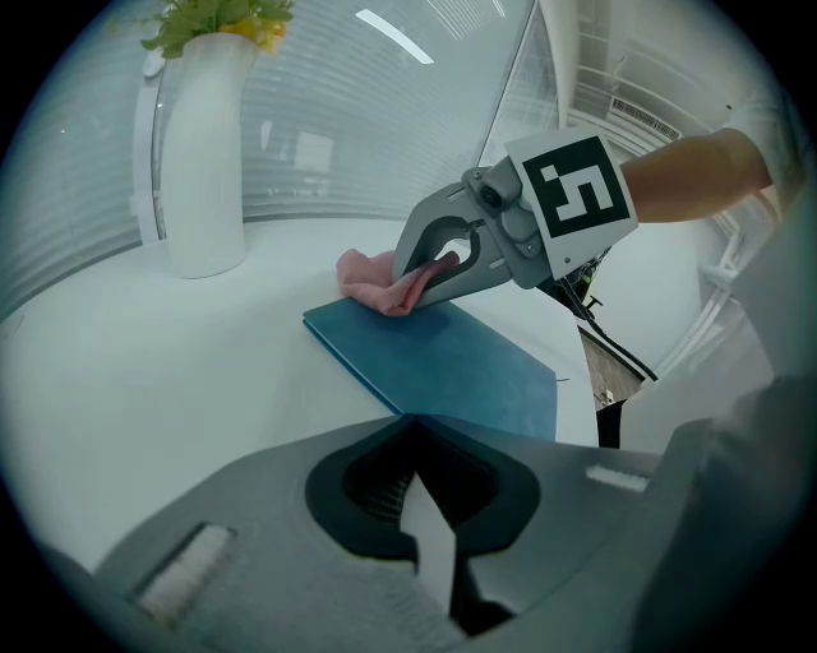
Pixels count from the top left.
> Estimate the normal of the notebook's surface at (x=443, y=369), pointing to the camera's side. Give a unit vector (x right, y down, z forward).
x=0.27, y=-0.72, z=-0.64
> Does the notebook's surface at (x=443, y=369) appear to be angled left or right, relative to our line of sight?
right
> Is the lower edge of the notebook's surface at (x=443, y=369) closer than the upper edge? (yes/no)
yes
